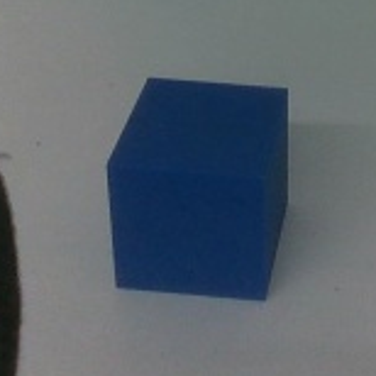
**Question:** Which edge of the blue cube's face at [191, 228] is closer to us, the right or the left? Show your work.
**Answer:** Normal (right, down, forward): x=-0.20, y=0.65, z=-0.73
Result: the right edge

